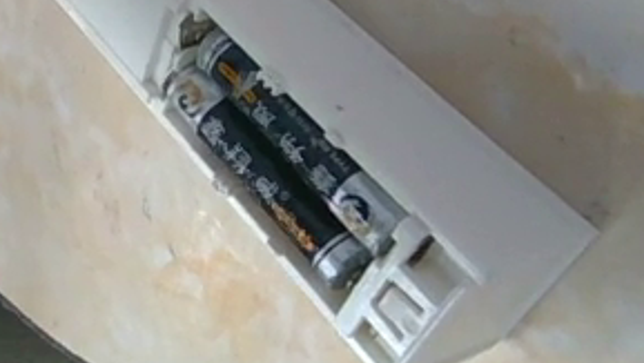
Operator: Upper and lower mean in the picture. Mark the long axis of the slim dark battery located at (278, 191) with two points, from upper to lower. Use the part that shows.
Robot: (206, 109) and (354, 278)
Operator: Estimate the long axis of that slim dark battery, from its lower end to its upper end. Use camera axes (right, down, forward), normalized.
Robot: [-0.60, -0.71, 0.36]
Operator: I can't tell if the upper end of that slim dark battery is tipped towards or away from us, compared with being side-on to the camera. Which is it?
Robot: away
